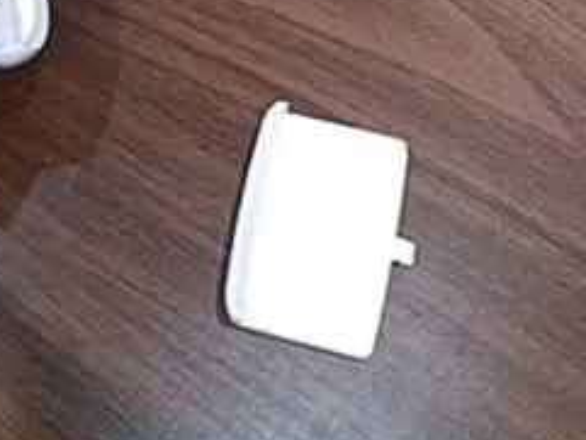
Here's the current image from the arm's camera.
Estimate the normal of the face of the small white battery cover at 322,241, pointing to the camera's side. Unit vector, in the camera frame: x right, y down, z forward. [0.19, -0.28, -0.94]
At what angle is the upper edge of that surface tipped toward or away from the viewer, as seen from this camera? Away by 15°.
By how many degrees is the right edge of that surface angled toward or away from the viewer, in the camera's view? Away by 13°.
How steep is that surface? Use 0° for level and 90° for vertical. 2°.
